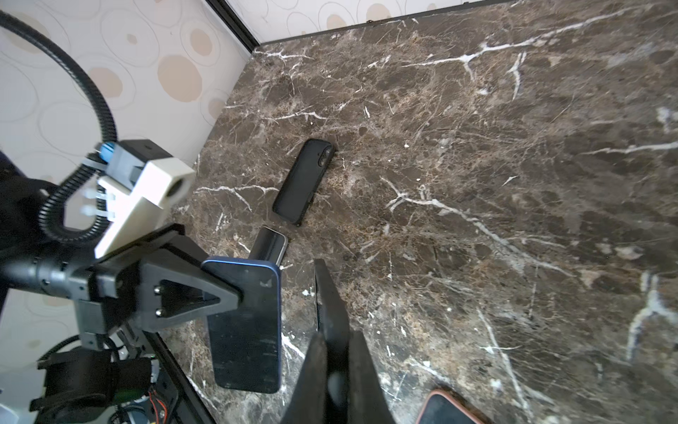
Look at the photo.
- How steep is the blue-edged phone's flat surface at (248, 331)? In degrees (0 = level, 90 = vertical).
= 44°
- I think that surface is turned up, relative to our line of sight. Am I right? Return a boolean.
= false
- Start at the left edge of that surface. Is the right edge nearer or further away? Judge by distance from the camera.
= nearer
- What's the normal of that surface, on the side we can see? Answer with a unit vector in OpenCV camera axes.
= (-0.07, 0.29, -0.95)
